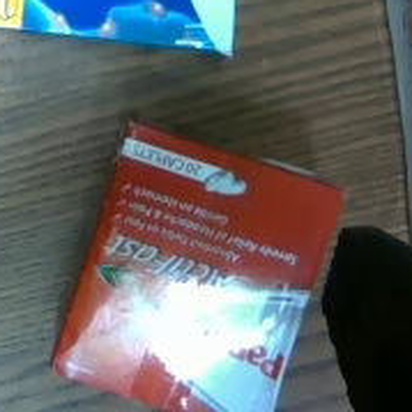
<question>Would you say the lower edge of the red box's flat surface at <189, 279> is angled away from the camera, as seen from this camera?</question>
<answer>Yes.</answer>
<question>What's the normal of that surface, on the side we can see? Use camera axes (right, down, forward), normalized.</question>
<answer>[0.14, 0.26, -0.96]</answer>
